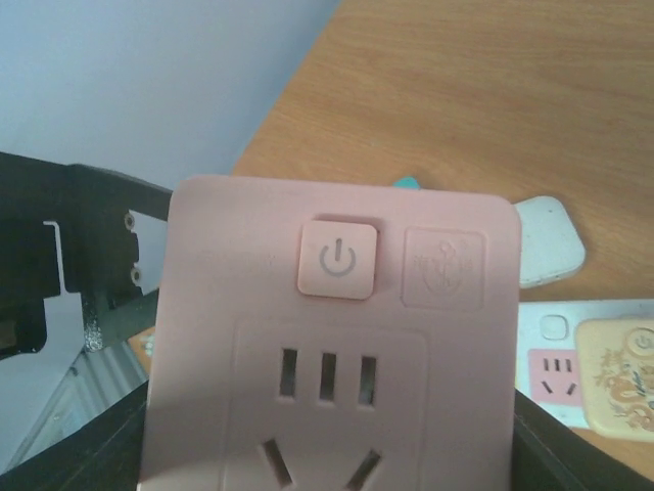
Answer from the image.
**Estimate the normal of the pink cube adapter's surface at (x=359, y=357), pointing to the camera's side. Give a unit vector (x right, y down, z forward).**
x=-0.09, y=-0.13, z=-0.99

